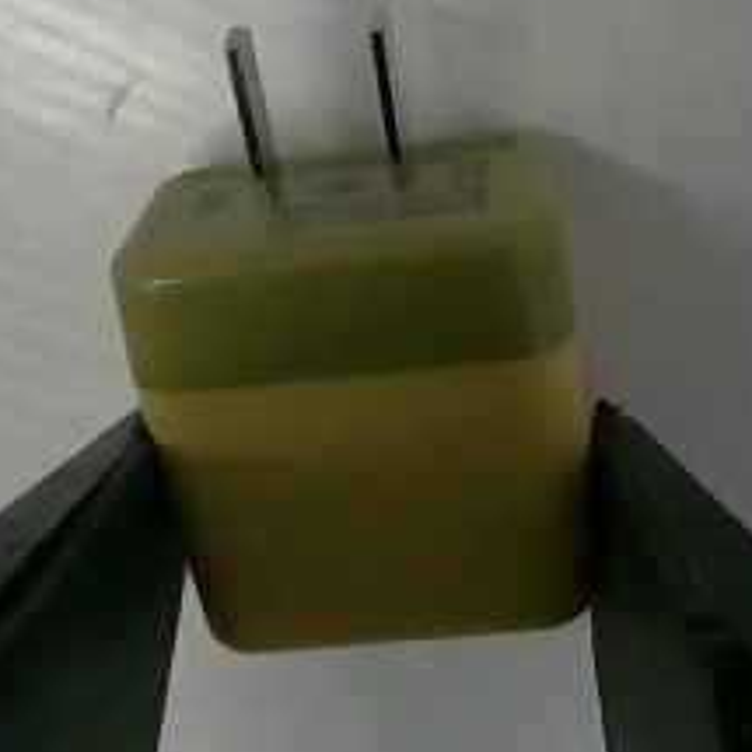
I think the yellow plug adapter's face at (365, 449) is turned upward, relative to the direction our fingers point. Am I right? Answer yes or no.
Yes.

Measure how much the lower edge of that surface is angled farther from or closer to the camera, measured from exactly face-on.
33 degrees farther.

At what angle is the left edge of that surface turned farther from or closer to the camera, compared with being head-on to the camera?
6 degrees farther.

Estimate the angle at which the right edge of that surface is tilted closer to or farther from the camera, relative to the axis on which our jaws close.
2 degrees closer.

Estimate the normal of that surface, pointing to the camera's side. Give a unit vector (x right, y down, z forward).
(-0.08, 0.50, -0.86)

